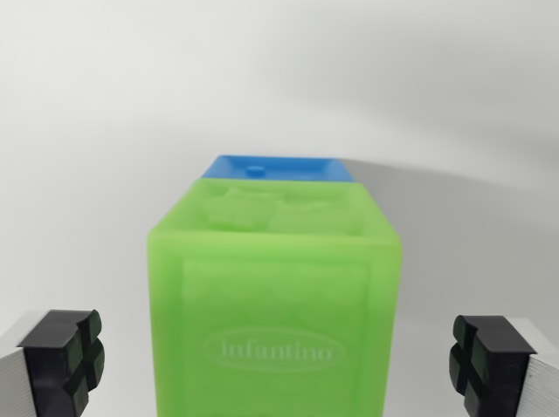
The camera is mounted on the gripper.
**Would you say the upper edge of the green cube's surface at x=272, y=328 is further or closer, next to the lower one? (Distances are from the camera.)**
closer

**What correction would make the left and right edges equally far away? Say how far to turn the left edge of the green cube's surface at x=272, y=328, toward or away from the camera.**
turn it 1° toward the camera

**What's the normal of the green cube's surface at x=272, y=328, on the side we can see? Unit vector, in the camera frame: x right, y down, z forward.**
(0.00, 0.28, -0.96)

